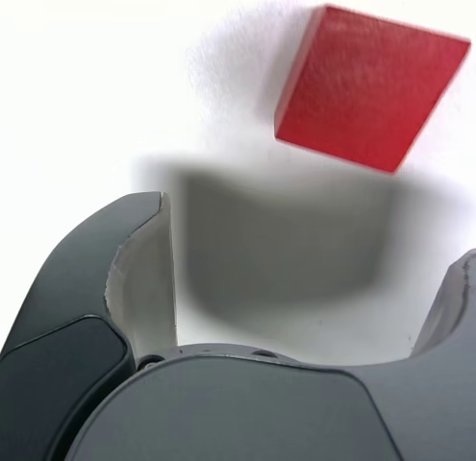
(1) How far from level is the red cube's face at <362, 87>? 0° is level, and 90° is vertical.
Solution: 3 degrees.
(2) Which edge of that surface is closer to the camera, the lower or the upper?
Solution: Upper.
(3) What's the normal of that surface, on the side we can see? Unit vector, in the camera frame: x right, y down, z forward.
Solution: x=-0.10, y=0.53, z=-0.84
